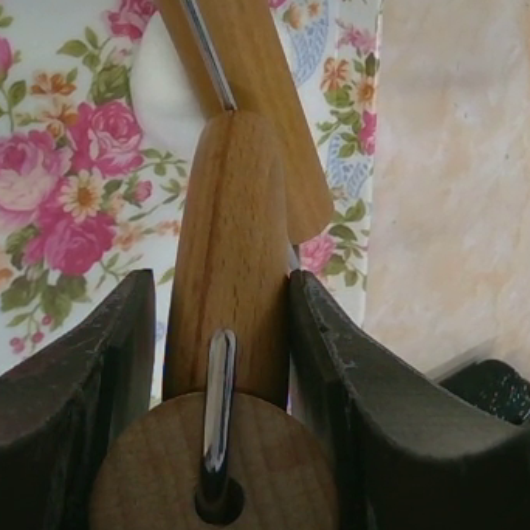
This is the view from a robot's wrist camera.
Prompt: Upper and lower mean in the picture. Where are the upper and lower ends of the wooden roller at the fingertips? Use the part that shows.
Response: (238,111) and (226,405)

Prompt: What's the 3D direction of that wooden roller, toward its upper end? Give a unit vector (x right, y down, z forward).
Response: (-0.01, -0.70, 0.72)

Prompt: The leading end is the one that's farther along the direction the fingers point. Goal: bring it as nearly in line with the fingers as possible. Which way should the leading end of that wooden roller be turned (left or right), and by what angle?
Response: turn it 2 degrees left

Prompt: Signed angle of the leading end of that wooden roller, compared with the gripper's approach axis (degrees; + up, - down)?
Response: -11

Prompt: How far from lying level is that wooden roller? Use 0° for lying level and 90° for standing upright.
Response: 51 degrees

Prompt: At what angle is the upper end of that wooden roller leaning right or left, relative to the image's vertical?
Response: 2 degrees right

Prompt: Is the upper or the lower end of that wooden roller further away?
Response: the upper end

